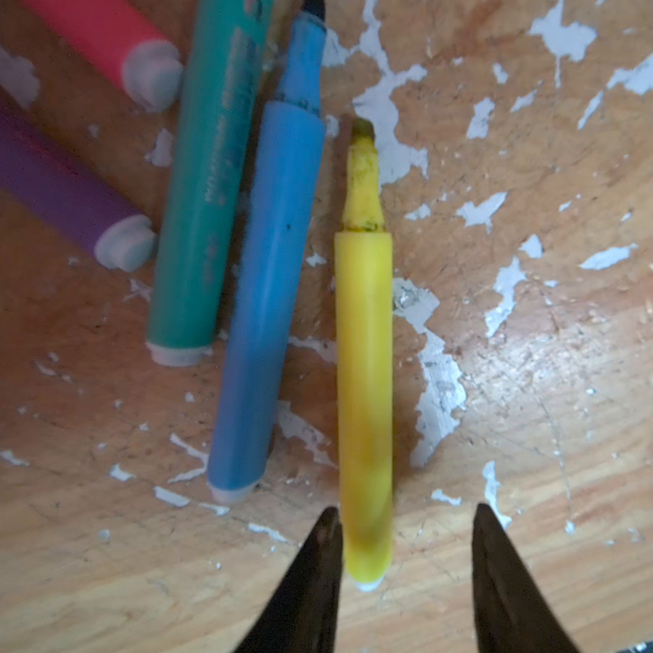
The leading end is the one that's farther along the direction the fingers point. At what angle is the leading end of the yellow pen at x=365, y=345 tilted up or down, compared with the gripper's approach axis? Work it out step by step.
Ends: upper x=363, y=119; lower x=367, y=591
Axis, lower to upper (right, down, forward): (-0.03, -0.98, -0.19)
Fingers: (0.16, -0.47, 0.87)
Result: Up by 73 degrees.
